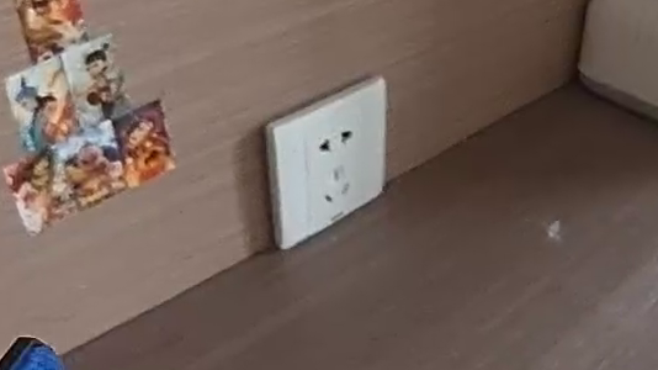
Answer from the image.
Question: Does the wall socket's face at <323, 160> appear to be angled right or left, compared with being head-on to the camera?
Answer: right

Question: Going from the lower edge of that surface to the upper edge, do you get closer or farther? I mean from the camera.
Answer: closer

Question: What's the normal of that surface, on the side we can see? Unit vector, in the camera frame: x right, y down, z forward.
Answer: [0.65, 0.42, -0.63]

